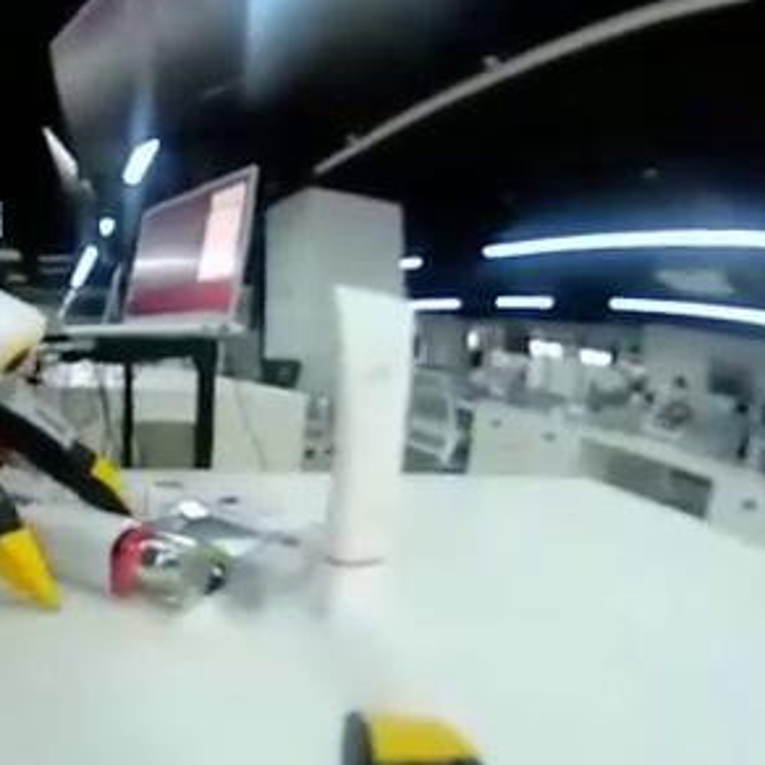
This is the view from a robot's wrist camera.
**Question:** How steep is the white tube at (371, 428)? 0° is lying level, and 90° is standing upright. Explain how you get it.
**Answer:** Ends: upper (379, 289); lower (350, 566)
Axis, lower to upper (right, down, forward): (0.10, -0.99, 0.03)
Up: (0.09, -1.00, -0.02)
Result: 87 degrees.

